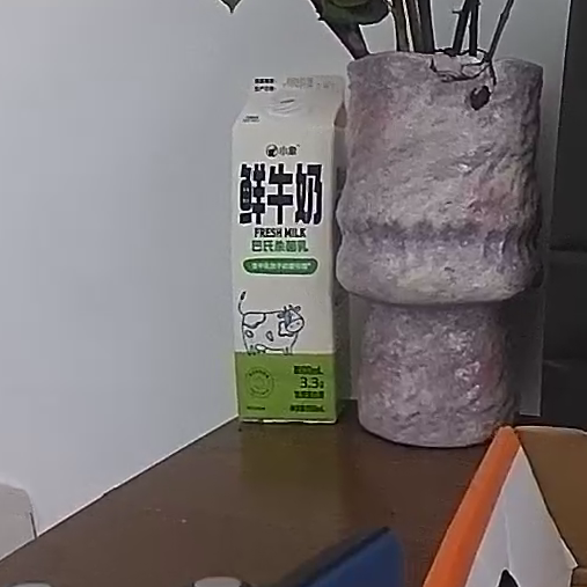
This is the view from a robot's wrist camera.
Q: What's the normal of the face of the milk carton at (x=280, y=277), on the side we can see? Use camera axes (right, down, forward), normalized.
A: x=-0.24, y=0.14, z=-0.96
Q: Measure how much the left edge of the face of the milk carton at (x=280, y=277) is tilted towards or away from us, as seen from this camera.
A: 15° away
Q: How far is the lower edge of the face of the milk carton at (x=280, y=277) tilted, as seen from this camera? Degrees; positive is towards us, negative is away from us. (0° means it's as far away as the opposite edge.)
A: -7
